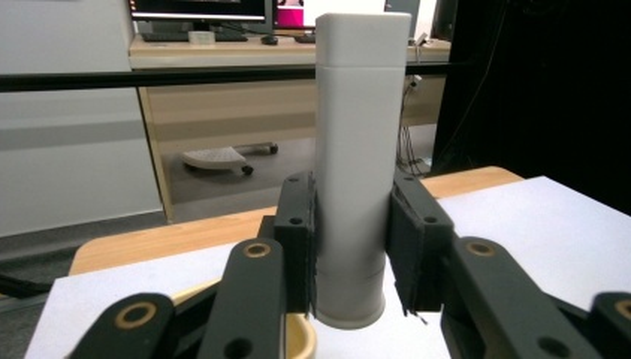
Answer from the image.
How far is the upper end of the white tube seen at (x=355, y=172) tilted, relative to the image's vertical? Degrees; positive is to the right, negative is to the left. 4
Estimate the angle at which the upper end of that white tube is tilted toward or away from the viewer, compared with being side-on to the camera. 19 degrees toward
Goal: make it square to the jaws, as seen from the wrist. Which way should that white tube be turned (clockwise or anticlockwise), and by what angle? turn it 2 degrees anticlockwise
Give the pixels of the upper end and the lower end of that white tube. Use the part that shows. (x=366, y=13) and (x=343, y=328)
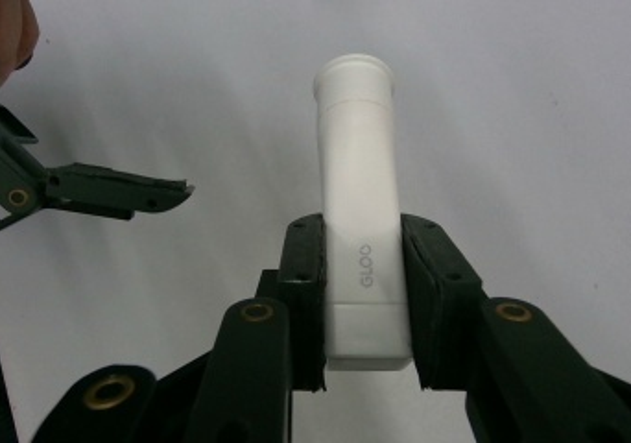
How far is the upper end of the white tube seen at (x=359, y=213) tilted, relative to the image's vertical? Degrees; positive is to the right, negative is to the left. -3
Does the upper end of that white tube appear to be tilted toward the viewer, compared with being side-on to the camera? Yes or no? no
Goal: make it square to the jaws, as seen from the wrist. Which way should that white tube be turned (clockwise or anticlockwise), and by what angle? turn it 1 degree clockwise
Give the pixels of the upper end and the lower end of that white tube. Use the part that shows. (x=351, y=55) and (x=367, y=370)
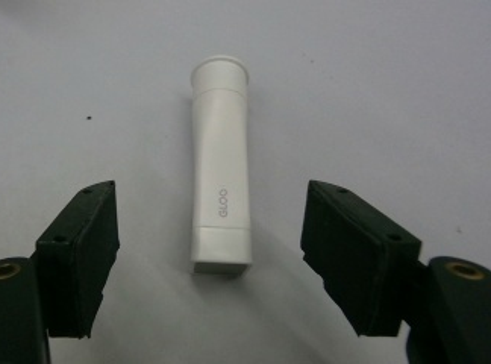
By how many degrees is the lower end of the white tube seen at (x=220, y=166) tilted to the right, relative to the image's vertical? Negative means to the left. 1
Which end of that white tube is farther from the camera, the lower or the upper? upper
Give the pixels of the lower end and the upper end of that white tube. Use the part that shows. (x=222, y=273) and (x=218, y=56)
